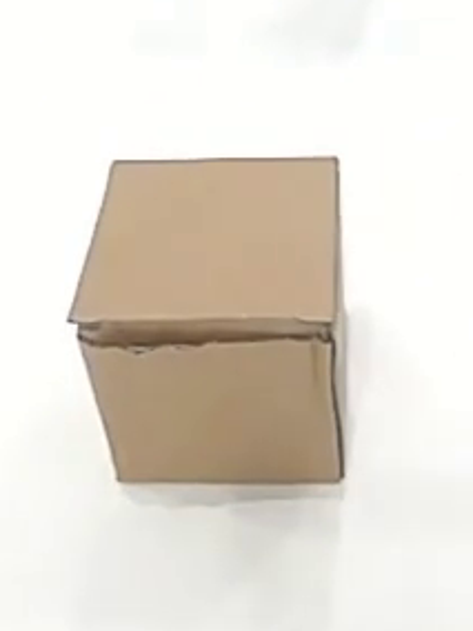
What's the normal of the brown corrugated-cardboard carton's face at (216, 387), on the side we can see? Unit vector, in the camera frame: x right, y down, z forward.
x=-0.04, y=0.74, z=-0.67
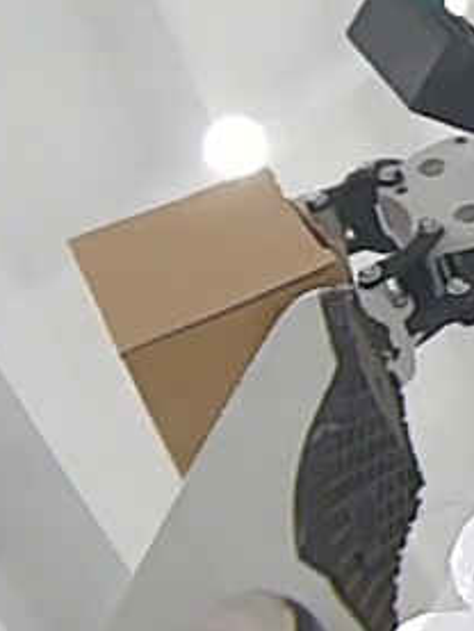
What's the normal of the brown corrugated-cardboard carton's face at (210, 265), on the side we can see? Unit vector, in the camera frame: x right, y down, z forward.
x=-0.32, y=-0.74, z=-0.60
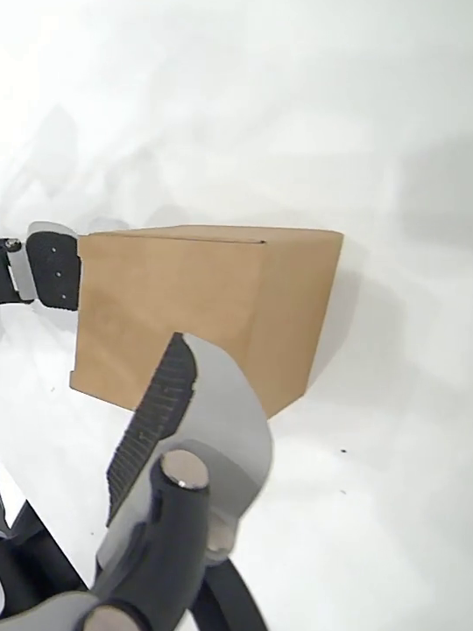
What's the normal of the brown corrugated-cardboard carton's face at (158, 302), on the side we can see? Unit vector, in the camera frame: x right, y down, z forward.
x=-0.33, y=0.15, z=-0.93
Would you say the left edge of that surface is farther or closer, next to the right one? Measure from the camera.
Farther.
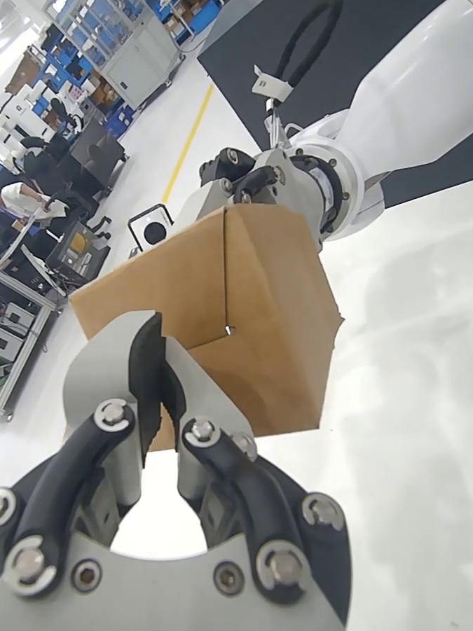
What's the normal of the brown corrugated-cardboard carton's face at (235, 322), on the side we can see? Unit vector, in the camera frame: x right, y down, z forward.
x=-0.15, y=0.19, z=-0.97
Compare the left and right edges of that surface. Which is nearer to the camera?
The right edge.
